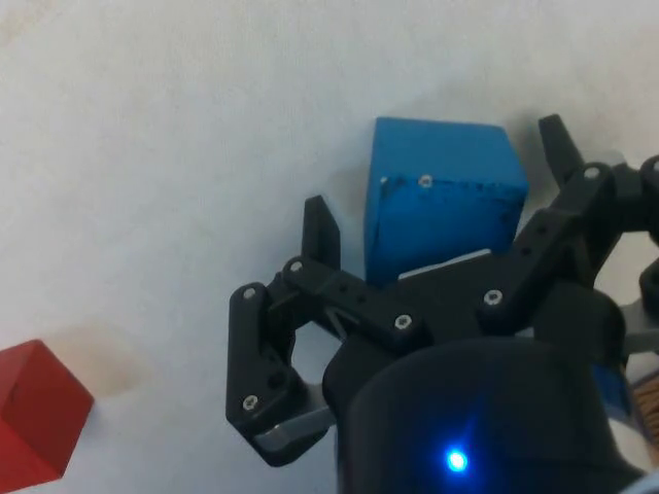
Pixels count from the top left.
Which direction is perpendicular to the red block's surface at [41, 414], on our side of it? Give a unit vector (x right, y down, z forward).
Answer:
(0.92, -0.33, -0.23)
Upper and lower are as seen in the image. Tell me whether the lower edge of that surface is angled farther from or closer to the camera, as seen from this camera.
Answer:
closer
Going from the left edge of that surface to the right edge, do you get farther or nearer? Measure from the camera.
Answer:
farther
